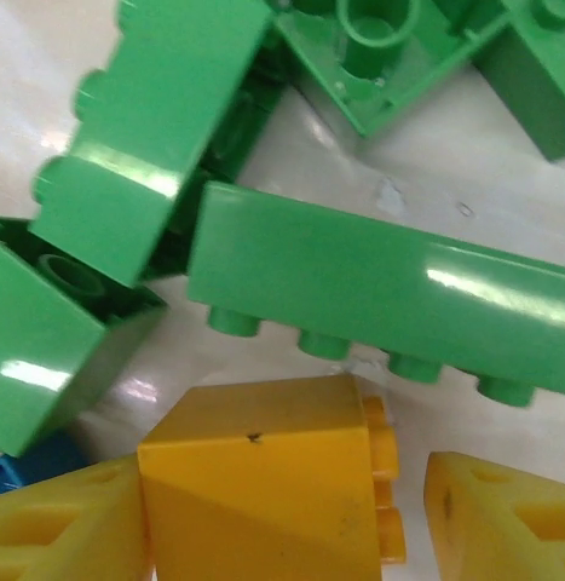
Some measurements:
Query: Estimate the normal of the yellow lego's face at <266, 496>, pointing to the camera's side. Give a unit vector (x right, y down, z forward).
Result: x=-0.08, y=0.09, z=-0.99
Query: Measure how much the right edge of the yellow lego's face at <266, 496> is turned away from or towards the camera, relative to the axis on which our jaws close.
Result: Towards by 3°.
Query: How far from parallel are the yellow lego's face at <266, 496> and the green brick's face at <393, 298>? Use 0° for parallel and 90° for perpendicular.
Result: 3°.
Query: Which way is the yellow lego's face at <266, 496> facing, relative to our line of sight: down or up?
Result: Down.
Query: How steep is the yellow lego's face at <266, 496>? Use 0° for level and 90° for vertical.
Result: 1°.
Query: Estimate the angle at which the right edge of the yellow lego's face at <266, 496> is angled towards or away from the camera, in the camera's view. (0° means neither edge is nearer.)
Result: Towards by 7°.
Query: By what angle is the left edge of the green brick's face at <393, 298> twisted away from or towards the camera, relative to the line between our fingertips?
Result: Away by 6°.
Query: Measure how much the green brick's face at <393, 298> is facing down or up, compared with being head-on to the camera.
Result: Down by 8°.
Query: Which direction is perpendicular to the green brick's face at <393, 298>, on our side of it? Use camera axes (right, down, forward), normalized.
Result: x=-0.13, y=0.12, z=-0.98
